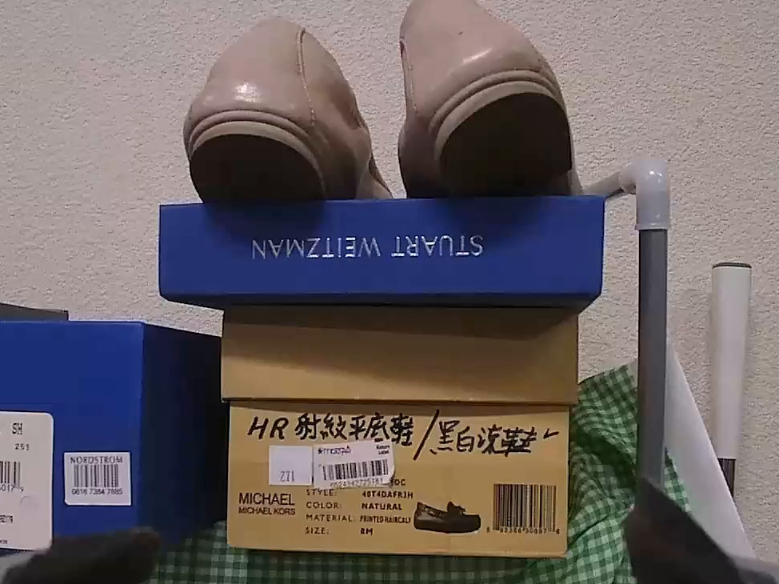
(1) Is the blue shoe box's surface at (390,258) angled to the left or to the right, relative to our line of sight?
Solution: to the left
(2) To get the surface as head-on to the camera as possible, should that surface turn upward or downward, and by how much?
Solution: 0°
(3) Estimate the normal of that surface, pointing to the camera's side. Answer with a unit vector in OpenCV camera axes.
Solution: x=-0.16, y=0.04, z=-0.99
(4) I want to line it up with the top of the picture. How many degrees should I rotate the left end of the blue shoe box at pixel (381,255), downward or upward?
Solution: 0°
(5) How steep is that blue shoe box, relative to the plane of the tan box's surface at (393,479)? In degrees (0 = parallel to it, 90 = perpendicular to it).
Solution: 6°
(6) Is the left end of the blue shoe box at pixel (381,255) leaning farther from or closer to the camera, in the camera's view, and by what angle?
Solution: farther from the camera by 10°
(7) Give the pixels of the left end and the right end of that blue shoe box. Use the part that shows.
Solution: (158,256) and (603,254)
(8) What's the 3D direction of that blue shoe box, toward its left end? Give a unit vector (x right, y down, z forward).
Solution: x=-0.99, y=0.00, z=0.15
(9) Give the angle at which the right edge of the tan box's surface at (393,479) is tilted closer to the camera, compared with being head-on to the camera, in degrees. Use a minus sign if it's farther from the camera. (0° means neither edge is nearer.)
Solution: 3
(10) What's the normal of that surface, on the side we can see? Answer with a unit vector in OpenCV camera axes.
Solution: x=-0.05, y=-0.07, z=-1.00
